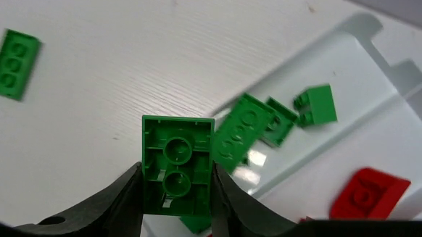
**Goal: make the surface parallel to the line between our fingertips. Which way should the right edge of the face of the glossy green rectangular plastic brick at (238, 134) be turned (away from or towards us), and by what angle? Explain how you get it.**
Normal (right, down, forward): x=0.00, y=-0.29, z=-0.96
Line between the fingertips: x=1.00, y=0.01, z=0.07
Result: Turn it away from us by 4°.

